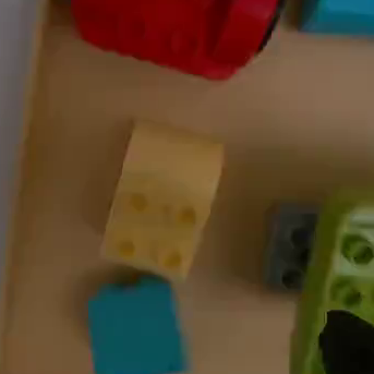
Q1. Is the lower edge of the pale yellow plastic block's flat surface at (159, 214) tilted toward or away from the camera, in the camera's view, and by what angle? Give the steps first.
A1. Normal (right, down, forward): (0.08, 0.16, -0.98)
Result: Away from the camera by 13 degrees.

